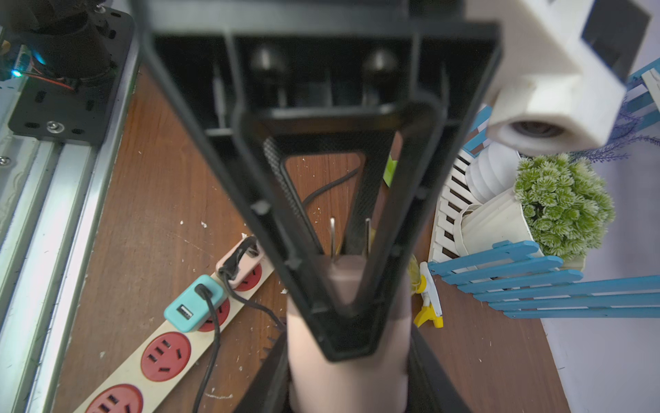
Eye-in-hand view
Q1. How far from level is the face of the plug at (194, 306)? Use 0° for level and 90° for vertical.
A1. 8 degrees.

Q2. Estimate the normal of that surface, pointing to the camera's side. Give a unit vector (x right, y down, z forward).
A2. [0.22, -0.48, -0.85]

